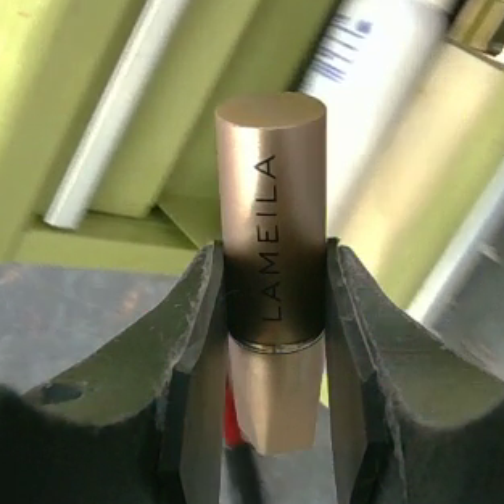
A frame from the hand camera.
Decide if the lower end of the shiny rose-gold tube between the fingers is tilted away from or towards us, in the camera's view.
Away

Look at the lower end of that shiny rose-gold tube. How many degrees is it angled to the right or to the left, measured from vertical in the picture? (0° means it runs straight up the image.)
Right by 1°

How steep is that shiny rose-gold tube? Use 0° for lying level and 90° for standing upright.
27°

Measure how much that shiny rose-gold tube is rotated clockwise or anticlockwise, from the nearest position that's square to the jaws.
Anticlockwise by 1°

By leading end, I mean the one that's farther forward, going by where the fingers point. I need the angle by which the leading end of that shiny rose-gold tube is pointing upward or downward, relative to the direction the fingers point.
Up by 64°

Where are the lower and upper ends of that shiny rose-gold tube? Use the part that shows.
277,452 and 269,94

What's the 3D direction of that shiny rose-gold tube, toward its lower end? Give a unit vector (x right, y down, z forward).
[0.03, 0.87, 0.50]

